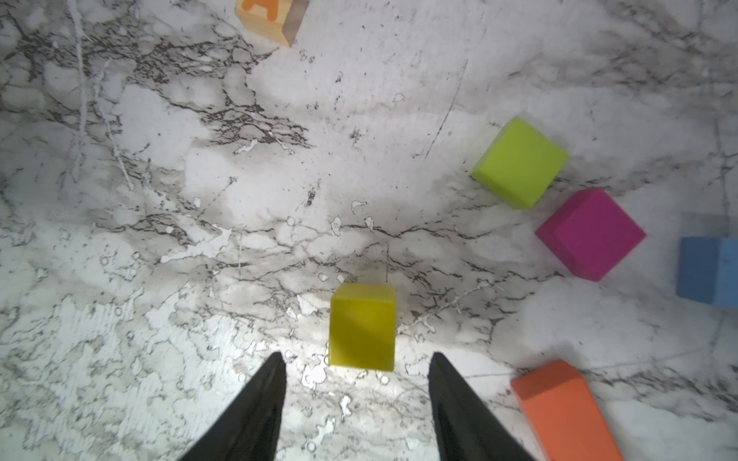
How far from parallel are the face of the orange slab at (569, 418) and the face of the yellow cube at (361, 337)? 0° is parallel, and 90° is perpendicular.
2°
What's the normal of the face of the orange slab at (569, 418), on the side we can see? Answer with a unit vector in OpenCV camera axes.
(-0.08, 0.02, -1.00)
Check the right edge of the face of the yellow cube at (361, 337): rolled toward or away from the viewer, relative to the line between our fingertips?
toward the viewer
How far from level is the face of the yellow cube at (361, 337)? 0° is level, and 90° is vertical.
3°
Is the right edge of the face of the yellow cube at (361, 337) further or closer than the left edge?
closer
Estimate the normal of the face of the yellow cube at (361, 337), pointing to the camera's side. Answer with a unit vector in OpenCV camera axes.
(-0.12, 0.03, -0.99)
